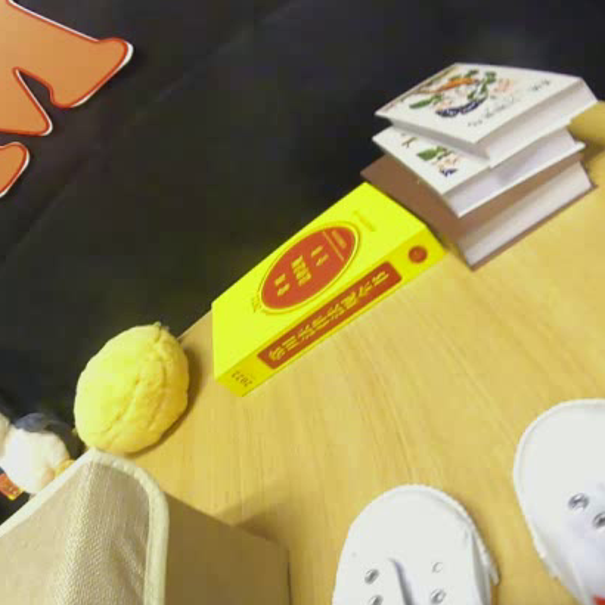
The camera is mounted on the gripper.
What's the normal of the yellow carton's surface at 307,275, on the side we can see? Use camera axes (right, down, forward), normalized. (-0.62, -0.62, -0.47)
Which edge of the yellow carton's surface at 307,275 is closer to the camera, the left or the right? the right edge
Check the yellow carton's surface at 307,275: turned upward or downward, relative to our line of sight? upward
